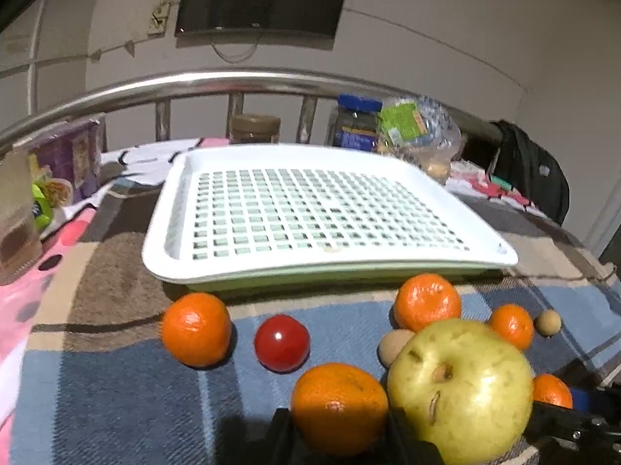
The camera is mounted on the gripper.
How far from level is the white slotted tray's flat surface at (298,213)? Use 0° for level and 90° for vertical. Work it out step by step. Normal (right, down, forward): (0.14, -0.84, -0.52)
Up: (0.14, -0.85, -0.50)
Result: 1°
